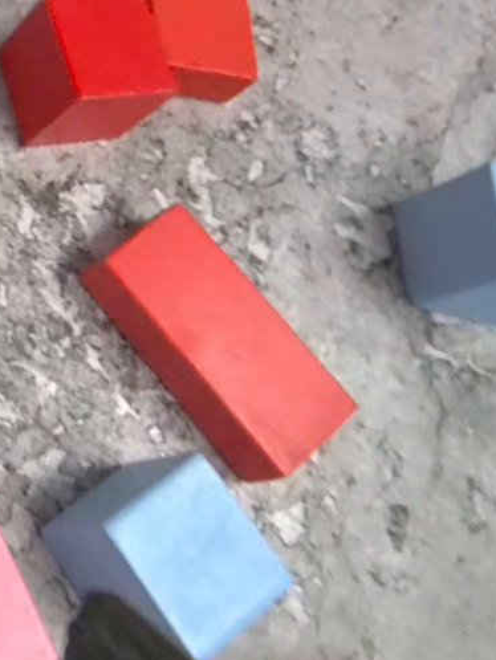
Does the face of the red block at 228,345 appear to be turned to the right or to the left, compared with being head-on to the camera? Right.
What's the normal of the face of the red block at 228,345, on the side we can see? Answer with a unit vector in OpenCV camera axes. (0.57, -0.24, -0.78)
